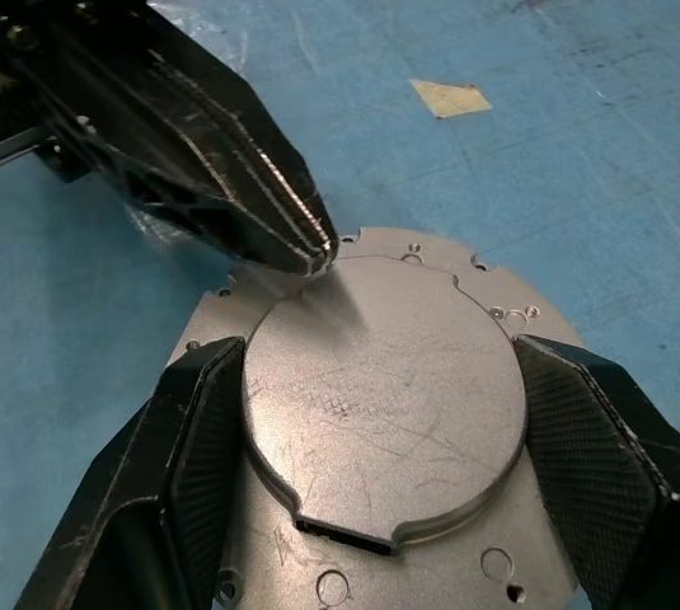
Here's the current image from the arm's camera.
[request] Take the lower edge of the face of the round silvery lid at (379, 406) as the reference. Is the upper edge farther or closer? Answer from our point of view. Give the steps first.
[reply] Normal (right, down, forward): [0.01, -0.60, -0.80]
Result: Farther.
